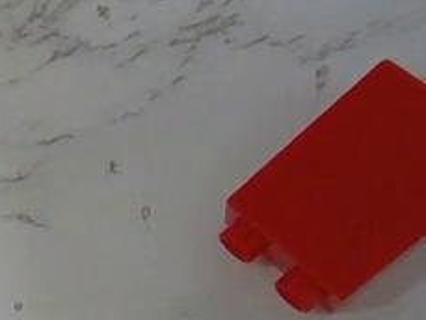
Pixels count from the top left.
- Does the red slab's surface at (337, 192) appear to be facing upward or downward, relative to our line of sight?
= up
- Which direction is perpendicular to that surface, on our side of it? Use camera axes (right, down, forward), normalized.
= (-0.02, -0.36, -0.93)
